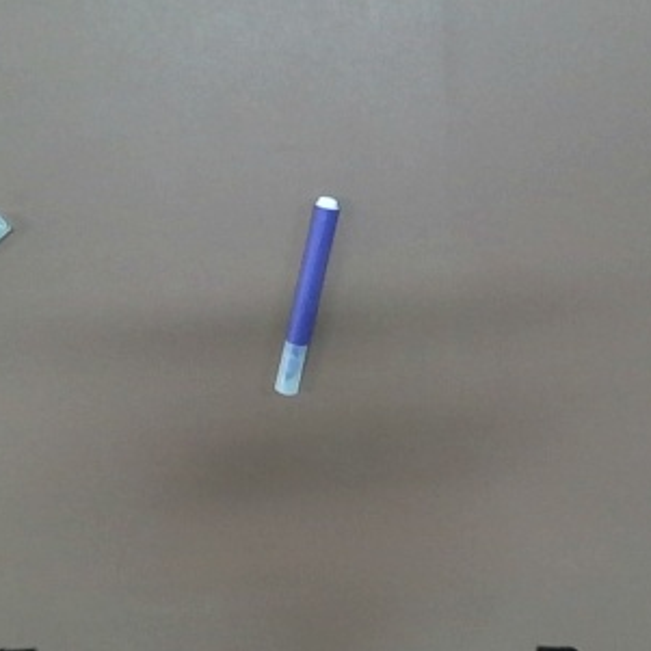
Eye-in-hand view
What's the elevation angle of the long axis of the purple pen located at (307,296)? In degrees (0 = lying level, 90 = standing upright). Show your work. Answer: Ends: upper (329,197); lower (285,394)
Axis, lower to upper (right, down, forward): x=0.22, y=-0.95, z=-0.23
Up: x=0.00, y=0.24, z=-0.97
Result: 0°
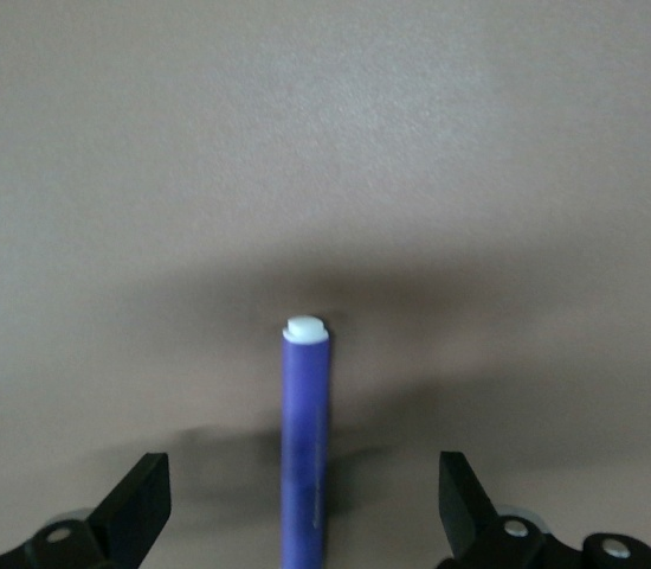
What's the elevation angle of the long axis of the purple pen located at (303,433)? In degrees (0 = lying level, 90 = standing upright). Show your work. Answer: Ends: upper (305,315); lower (301,568)
Axis, lower to upper (right, down, forward): x=0.02, y=-0.99, z=-0.14
Up: x=-0.07, y=0.17, z=-0.98
Result: 2°
